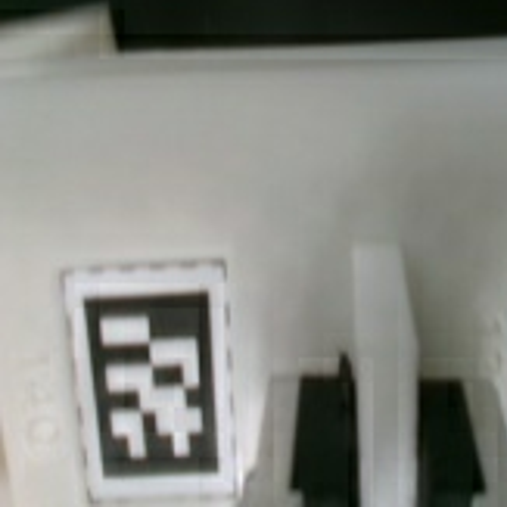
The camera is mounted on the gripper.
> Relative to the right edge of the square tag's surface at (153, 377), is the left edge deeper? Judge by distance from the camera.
yep
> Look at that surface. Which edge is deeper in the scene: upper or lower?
the lower edge
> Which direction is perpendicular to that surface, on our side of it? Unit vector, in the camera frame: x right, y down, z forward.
[-0.17, 0.35, -0.92]
